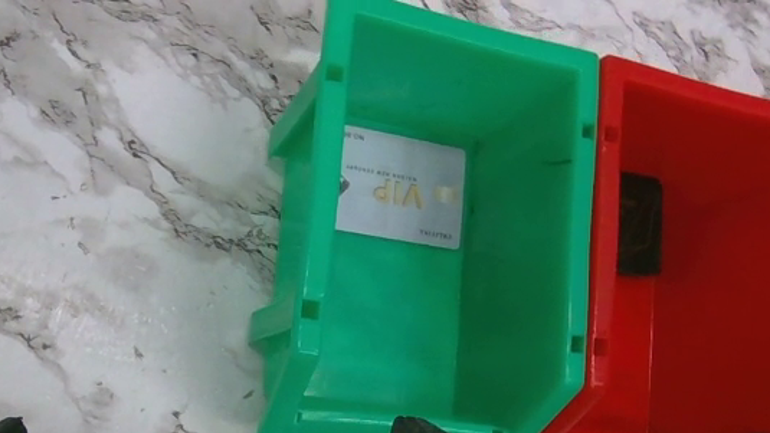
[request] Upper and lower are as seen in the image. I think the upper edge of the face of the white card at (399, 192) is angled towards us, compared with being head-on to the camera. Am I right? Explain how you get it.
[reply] Normal (right, down, forward): x=0.42, y=-0.22, z=-0.88
Result: no
